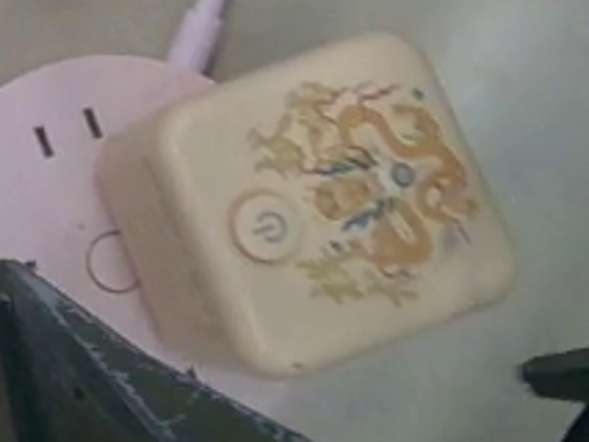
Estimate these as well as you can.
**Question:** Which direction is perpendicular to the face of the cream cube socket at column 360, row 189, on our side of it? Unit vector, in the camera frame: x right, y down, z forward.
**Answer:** (0.37, -0.05, -0.93)

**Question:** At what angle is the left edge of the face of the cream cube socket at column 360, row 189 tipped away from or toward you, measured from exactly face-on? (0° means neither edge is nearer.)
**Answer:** 24 degrees toward me

